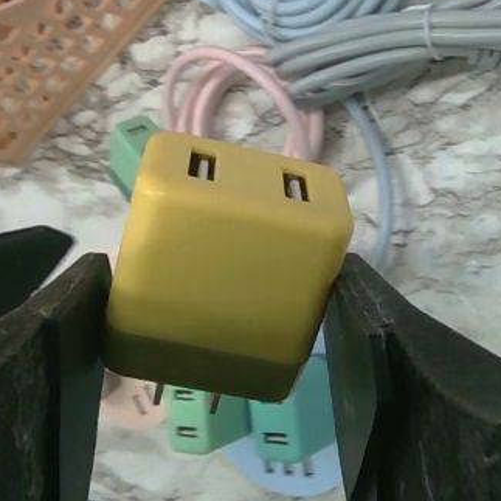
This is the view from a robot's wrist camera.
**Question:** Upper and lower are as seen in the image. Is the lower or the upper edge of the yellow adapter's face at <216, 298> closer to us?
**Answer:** the upper edge

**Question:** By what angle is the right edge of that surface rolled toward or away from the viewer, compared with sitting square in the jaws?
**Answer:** 0°

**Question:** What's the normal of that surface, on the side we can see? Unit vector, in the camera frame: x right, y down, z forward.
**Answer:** [0.02, 0.55, -0.84]

